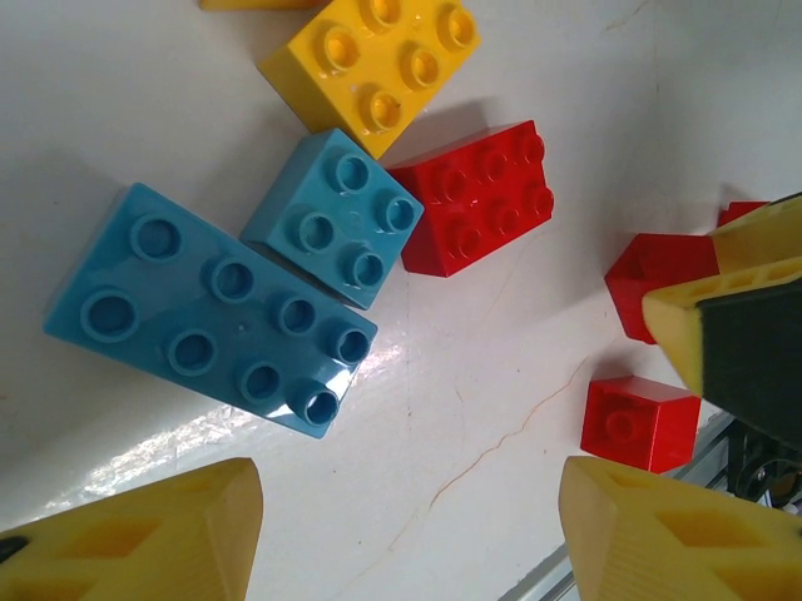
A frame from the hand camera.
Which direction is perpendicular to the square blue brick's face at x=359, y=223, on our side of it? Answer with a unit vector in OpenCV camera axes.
(0.57, 0.12, -0.82)
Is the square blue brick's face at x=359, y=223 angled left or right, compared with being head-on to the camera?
Right
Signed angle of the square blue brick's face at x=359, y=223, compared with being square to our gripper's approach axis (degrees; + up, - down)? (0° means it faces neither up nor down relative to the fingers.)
17
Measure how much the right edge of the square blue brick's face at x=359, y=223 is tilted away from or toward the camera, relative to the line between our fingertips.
Away from the camera by 35°
